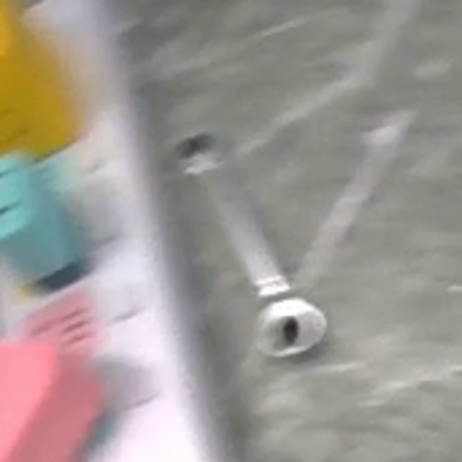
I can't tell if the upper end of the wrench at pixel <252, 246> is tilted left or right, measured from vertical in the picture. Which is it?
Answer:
left
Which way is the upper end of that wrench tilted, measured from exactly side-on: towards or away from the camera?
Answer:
away
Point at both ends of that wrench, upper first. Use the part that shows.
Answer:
<198, 134> and <304, 354>
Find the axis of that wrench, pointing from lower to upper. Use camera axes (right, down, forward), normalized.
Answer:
(-0.31, -0.67, 0.67)
